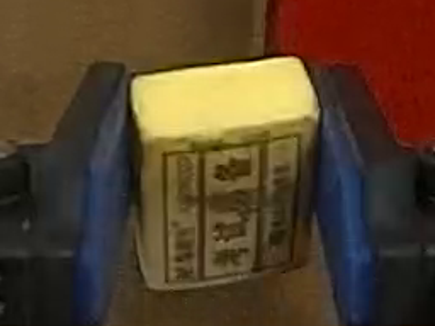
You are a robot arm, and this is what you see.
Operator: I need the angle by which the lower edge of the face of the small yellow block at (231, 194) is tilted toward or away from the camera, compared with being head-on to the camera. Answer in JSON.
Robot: {"direction": "away", "degrees": 41}
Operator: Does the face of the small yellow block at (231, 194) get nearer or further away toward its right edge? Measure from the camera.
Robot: Further away
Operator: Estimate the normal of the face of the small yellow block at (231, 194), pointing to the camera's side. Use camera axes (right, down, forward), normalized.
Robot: x=0.12, y=0.64, z=-0.76
